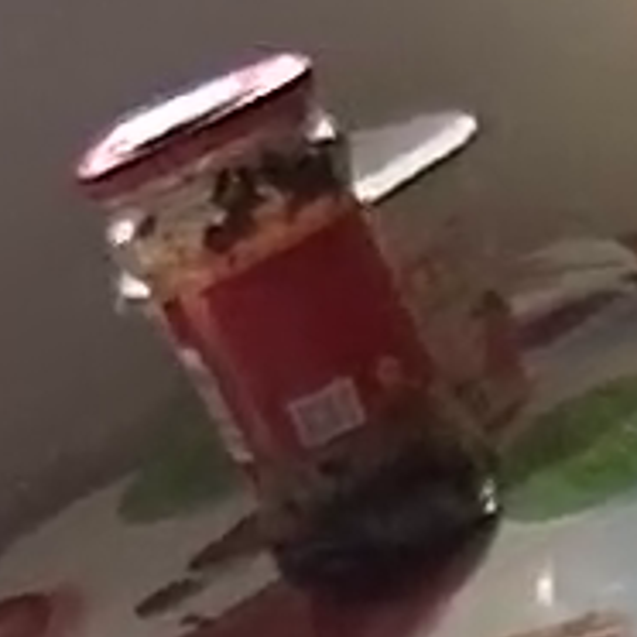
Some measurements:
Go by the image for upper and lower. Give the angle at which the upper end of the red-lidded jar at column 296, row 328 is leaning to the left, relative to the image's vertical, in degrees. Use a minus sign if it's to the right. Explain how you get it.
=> Ends: upper column 180, row 89; lower column 413, row 568
Result: 26
